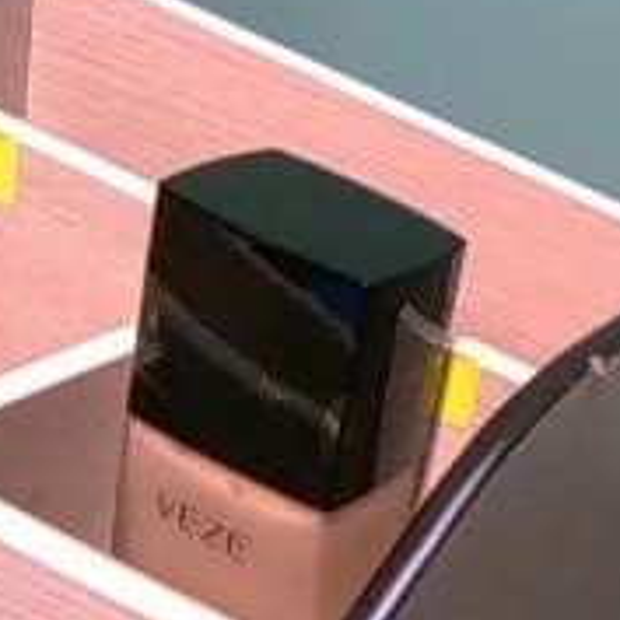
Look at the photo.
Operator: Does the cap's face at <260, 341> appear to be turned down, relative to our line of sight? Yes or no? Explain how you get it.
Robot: Normal (right, down, forward): [-0.58, 0.31, -0.75]
Result: yes
